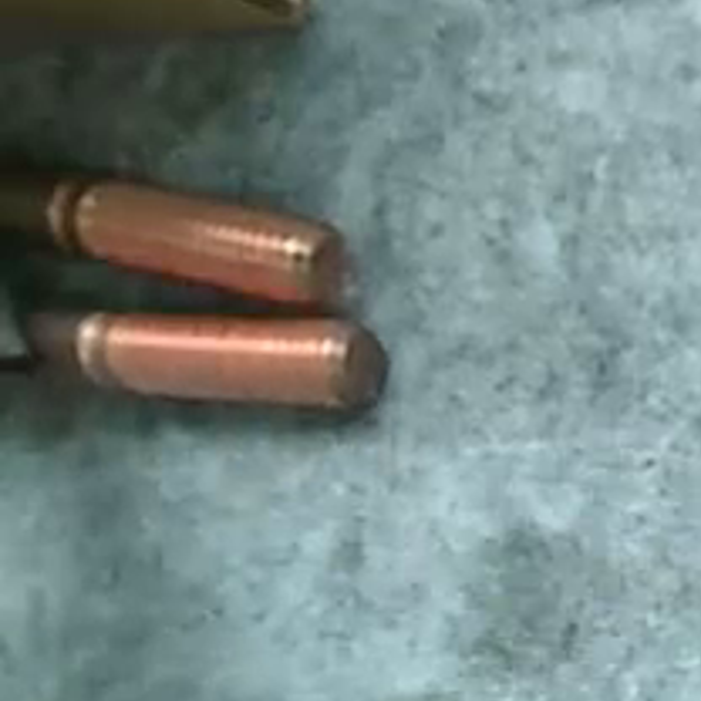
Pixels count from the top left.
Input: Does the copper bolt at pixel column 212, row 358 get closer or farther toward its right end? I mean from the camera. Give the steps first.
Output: Ends: right column 386, row 373; left column 24, row 341
Axis, left to right (right, down, forward): (0.81, 0.06, -0.58)
Result: closer
